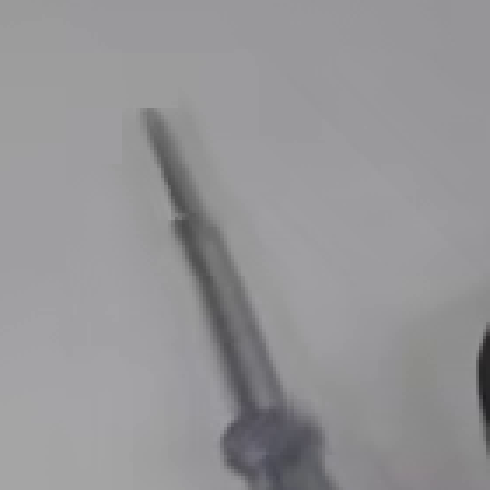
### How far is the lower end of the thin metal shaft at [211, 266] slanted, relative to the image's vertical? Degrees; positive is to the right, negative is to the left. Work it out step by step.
Ends: lower [267, 412]; upper [151, 109]
Result: 21

